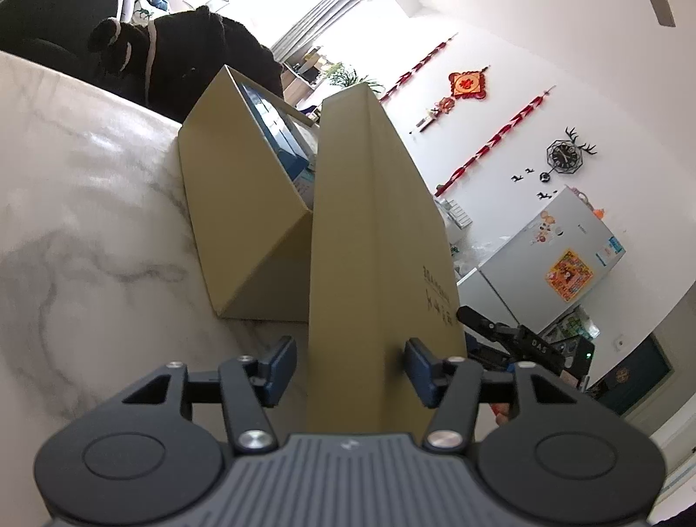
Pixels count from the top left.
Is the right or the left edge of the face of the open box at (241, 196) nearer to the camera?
right
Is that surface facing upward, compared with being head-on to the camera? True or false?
true
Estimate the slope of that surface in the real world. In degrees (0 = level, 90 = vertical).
90°
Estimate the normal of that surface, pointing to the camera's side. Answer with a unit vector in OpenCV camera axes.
(-0.57, -0.17, -0.80)
